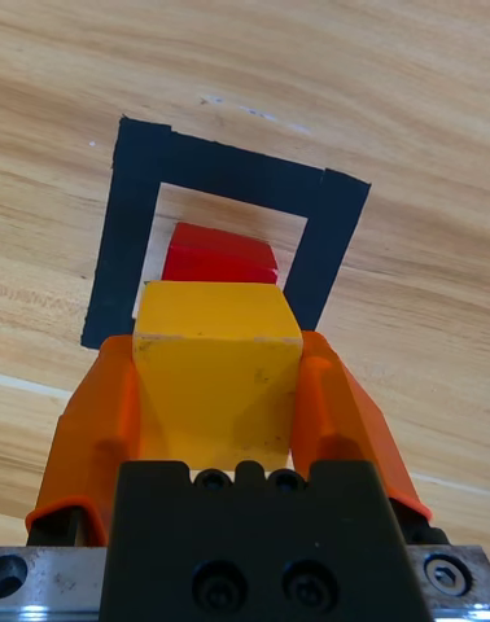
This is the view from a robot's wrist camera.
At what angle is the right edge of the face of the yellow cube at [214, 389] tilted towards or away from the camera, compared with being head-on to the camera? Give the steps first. Normal (right, down, forward): [0.08, 0.43, -0.90]
Result: away by 1 degree
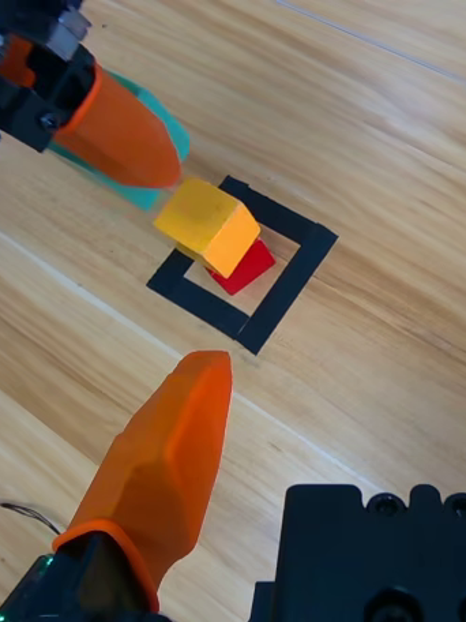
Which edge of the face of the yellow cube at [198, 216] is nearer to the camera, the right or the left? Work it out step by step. Normal (right, down, forward): [-0.33, -0.32, -0.89]
Result: right
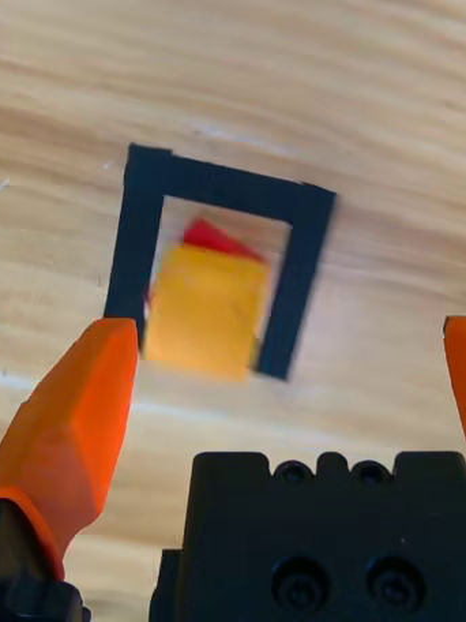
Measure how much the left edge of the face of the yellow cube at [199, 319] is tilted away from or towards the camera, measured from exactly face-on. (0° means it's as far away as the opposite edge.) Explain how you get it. Normal (right, down, forward): [-0.03, 0.22, -0.97]
Result: away by 5 degrees
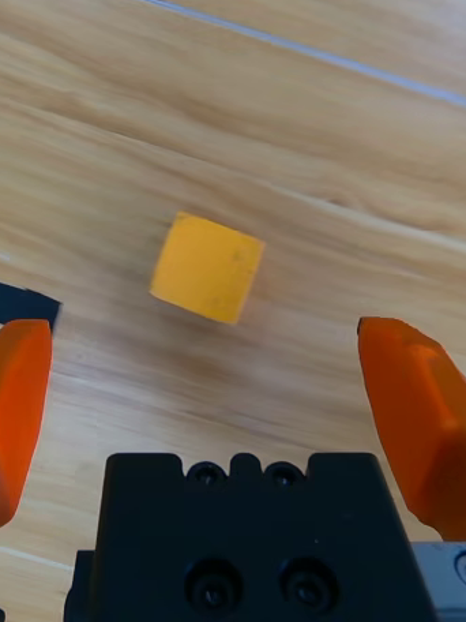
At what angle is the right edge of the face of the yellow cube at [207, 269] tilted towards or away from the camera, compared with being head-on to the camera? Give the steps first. Normal (right, down, forward): [0.09, 0.07, -0.99]
Result: away by 3 degrees
